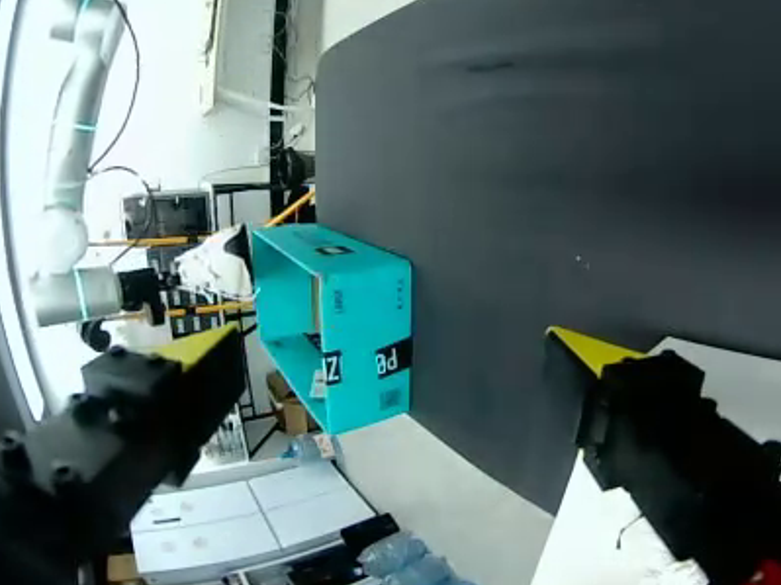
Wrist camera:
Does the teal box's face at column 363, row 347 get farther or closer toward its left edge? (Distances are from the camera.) closer
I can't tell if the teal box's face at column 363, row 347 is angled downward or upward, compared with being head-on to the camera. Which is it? downward
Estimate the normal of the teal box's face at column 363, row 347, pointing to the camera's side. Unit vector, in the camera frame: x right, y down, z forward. [0.55, 0.27, -0.79]
